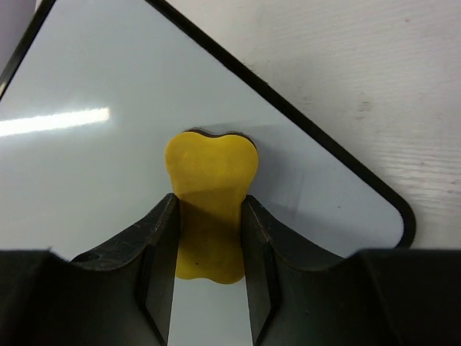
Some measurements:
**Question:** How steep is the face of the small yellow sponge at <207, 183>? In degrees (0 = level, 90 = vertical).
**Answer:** 39°

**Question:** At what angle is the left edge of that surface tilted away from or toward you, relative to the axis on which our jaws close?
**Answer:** Away by 6°

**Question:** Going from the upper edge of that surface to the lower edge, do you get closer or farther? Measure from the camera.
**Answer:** Farther

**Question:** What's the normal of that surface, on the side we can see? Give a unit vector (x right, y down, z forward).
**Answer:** [-0.04, 0.30, -0.95]

